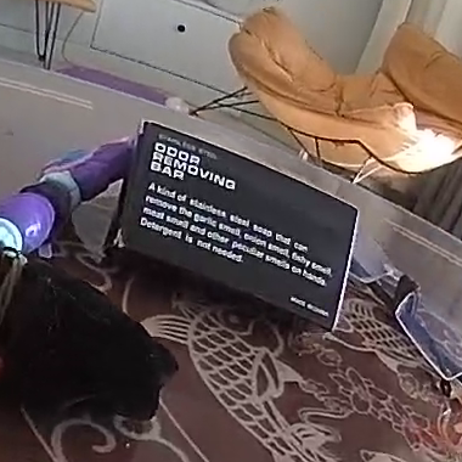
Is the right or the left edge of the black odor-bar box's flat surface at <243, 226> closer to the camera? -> the left edge
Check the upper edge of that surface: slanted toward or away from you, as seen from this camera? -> away from me
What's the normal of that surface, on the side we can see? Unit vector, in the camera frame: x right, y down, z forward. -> (0.32, -0.13, -0.94)
